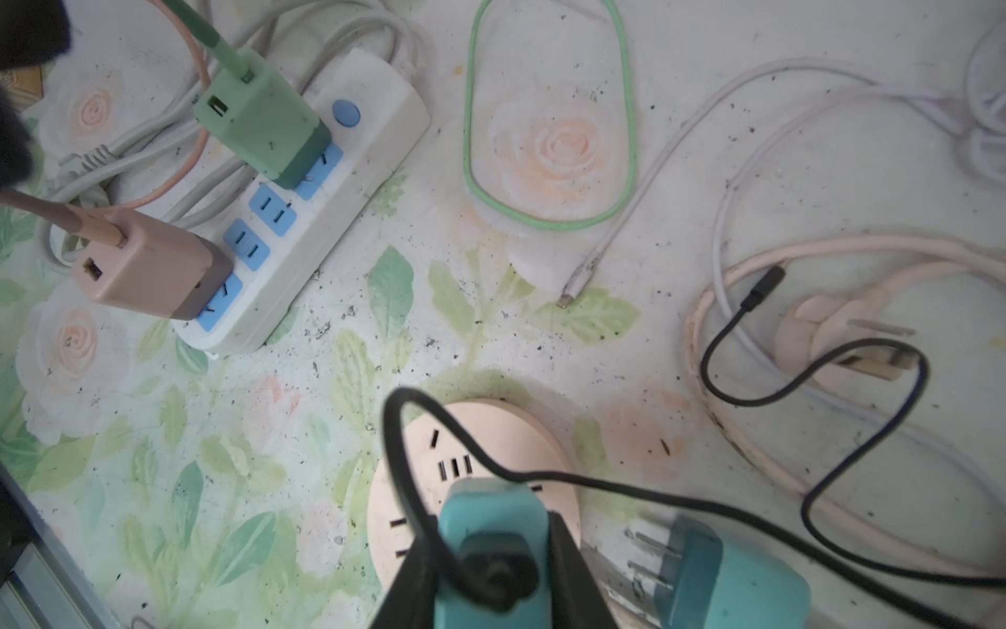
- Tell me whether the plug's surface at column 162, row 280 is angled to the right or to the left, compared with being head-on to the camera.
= Right.
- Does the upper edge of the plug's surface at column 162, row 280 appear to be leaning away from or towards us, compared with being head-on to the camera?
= Towards.
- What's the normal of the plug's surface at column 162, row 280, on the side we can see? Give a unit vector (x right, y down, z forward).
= (0.77, 0.56, -0.31)
